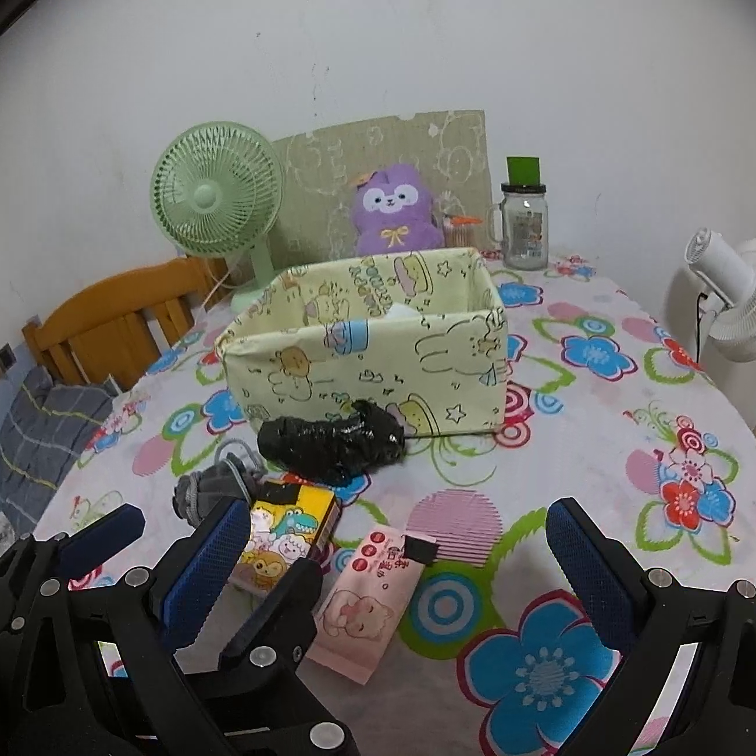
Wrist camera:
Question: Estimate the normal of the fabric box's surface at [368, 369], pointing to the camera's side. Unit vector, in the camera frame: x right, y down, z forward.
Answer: (-0.09, 0.59, -0.80)

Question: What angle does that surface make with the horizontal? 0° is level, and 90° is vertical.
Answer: 89 deg

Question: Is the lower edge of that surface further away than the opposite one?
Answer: yes

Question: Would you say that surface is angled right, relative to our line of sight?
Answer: no

